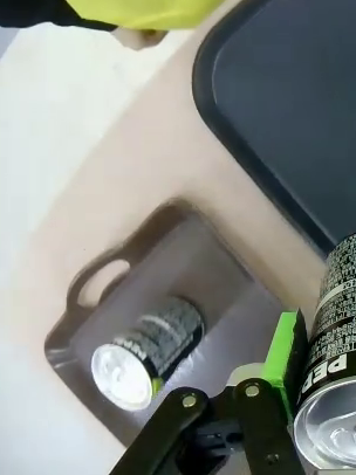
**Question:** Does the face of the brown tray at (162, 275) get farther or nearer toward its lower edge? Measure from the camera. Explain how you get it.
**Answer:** Normal (right, down, forward): (-0.43, 0.25, -0.87)
Result: farther

